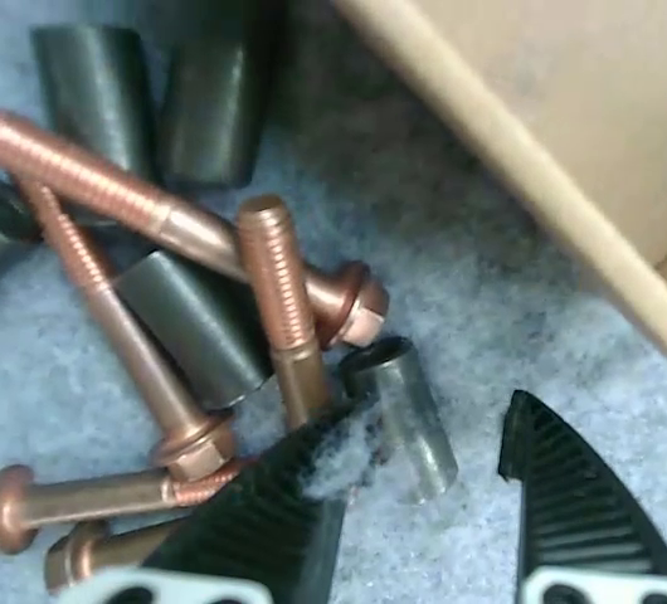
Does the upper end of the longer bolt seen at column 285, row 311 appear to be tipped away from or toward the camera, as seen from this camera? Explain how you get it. Ends: upper column 257, row 197; lower column 311, row 423
Axis, lower to upper (right, down, forward): [-0.15, -0.84, -0.51]
Result: Toward
